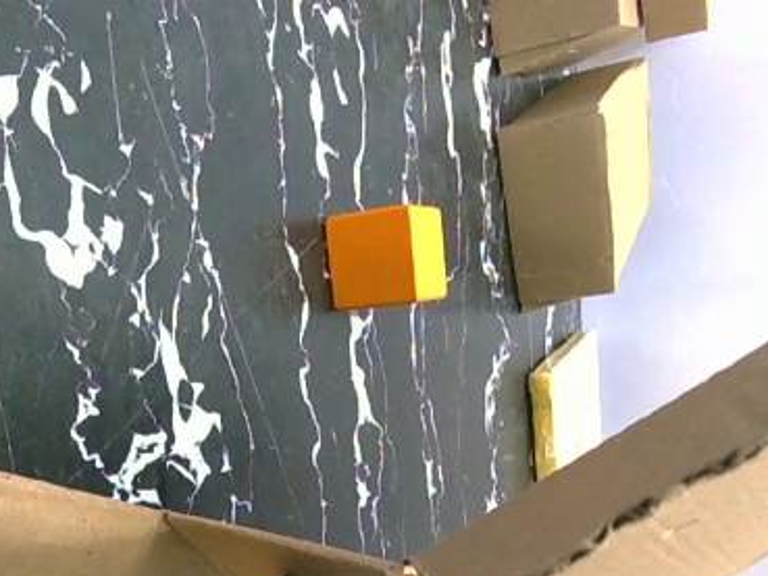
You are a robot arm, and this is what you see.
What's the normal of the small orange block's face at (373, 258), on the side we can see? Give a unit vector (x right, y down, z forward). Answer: x=-0.37, y=0.06, z=-0.93
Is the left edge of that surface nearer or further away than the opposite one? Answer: Further away.
